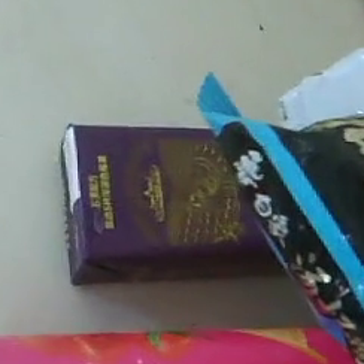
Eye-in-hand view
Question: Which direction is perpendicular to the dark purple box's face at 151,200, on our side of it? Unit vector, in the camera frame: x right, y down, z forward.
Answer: x=0.25, y=-0.43, z=-0.87

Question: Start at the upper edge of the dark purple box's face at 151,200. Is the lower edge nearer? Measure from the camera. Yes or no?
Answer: Yes.

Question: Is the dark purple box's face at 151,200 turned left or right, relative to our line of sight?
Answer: Right.

